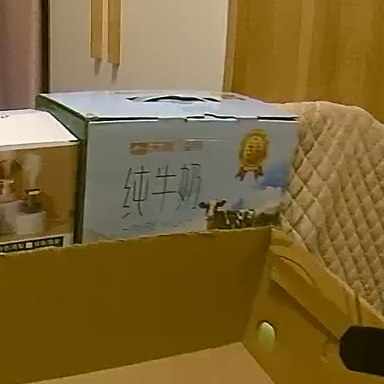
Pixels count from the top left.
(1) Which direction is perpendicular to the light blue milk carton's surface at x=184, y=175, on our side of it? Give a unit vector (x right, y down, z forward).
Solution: [0.59, 0.35, -0.73]
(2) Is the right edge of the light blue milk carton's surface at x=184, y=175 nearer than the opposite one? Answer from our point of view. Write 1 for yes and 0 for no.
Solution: 0
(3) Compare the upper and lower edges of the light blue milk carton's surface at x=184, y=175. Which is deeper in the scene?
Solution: the lower edge
